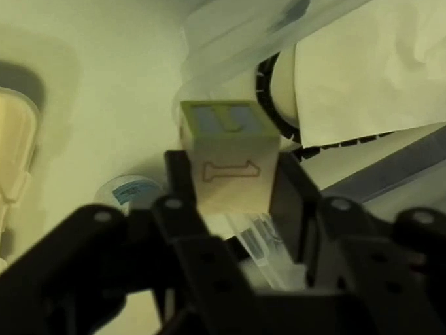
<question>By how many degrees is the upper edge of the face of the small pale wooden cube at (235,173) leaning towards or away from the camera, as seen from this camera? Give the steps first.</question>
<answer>Normal (right, down, forward): [0.20, 0.48, -0.86]
Result: 30° towards</answer>
